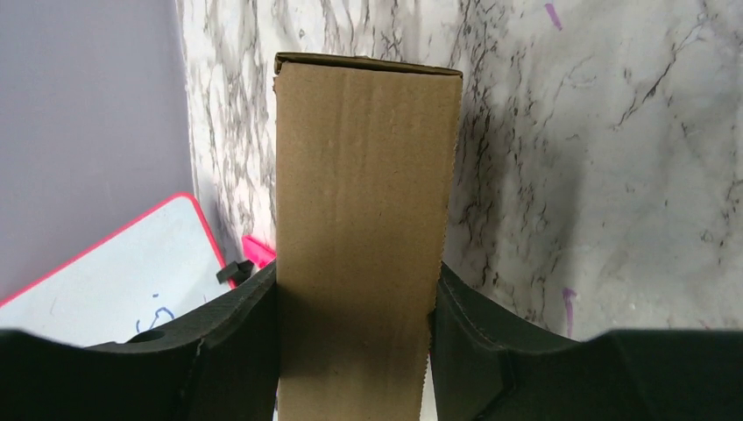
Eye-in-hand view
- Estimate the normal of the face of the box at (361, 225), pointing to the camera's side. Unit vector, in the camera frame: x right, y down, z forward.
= [-0.01, 0.25, -0.97]
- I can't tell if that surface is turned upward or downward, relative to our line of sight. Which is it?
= downward
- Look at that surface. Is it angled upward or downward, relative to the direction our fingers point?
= upward
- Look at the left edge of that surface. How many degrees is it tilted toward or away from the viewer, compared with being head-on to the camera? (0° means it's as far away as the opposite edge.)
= 2° away from the viewer
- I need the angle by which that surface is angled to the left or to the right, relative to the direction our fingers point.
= 1° to the left
